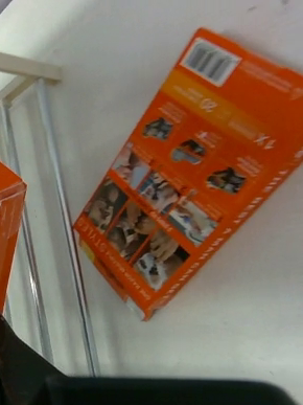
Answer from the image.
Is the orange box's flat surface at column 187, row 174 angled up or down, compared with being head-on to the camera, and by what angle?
3° up.
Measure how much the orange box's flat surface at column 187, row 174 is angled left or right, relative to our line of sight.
30° left.
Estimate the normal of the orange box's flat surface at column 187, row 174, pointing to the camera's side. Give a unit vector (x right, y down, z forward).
[-0.55, -0.01, -0.83]
